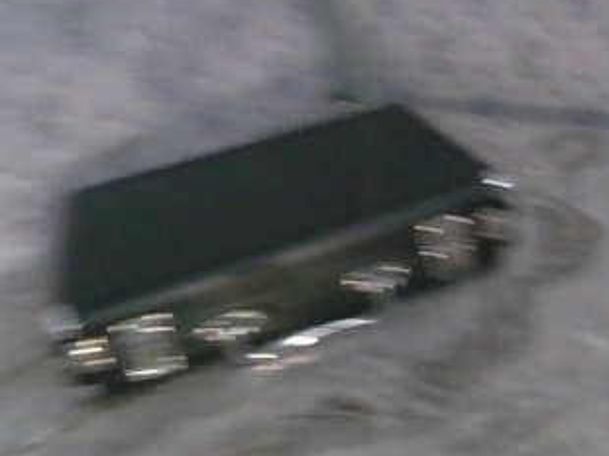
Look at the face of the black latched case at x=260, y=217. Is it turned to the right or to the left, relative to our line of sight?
left

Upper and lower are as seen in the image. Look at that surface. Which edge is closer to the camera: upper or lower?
lower

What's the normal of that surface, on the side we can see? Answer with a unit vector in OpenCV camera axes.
[-0.20, -0.86, -0.47]

